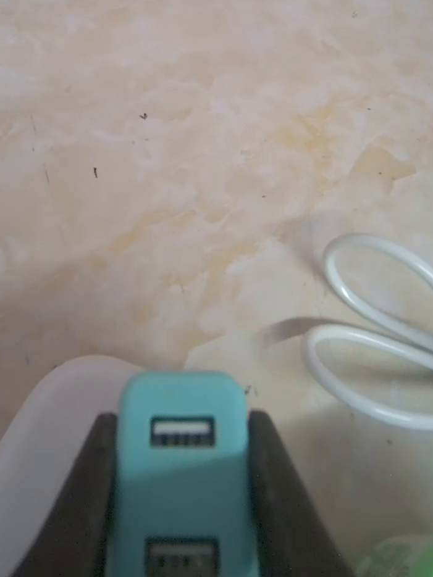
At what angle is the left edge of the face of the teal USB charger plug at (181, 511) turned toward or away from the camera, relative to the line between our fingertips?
away by 1°
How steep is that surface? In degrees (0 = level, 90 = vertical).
15°
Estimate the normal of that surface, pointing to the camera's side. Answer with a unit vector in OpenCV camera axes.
x=0.08, y=-0.17, z=-0.98
